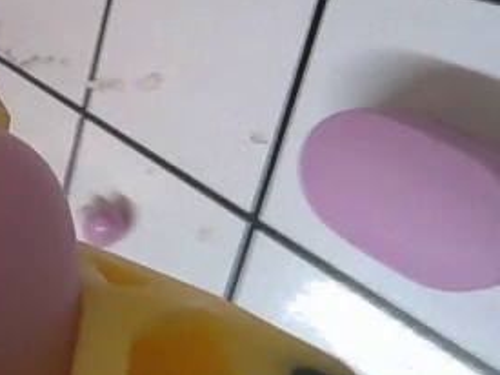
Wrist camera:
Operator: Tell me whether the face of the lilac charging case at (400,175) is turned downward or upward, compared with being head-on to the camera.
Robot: Downward
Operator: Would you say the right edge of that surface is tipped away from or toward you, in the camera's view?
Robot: Toward me
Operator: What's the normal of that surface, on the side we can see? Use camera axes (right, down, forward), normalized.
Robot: (-0.50, 0.16, -0.85)
